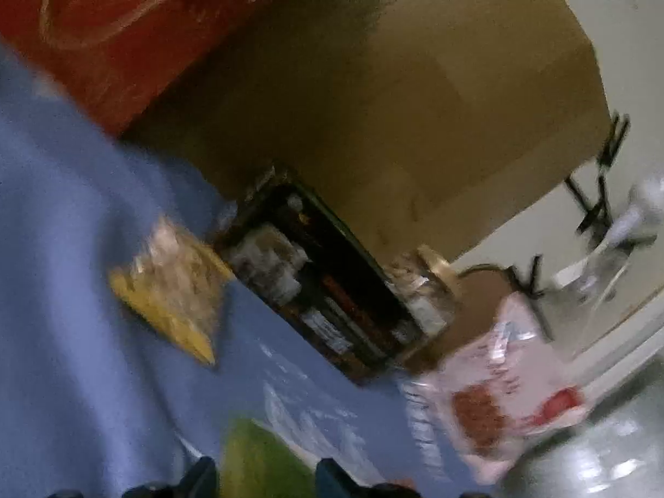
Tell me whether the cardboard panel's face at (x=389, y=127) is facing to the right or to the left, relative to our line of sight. right
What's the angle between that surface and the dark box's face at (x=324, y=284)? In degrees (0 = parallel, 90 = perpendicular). 7°
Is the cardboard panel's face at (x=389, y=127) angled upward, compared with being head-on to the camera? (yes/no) no
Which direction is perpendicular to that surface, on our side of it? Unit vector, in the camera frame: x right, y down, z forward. (0.19, 0.45, -0.88)
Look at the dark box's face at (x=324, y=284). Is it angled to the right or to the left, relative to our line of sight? right
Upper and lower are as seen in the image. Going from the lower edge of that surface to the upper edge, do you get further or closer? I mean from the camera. closer
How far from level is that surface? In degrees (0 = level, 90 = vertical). 85°
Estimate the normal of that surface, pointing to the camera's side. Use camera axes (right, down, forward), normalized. (0.19, 0.33, -0.93)
